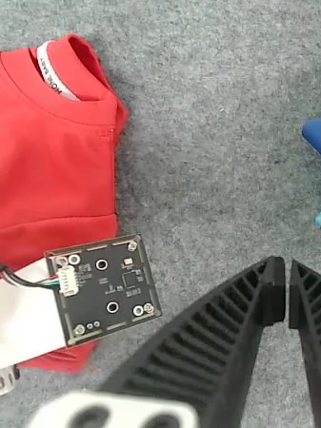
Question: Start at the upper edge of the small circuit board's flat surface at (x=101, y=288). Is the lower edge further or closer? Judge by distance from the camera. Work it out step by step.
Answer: Normal (right, down, forward): [0.31, -0.28, -0.91]
Result: Closer

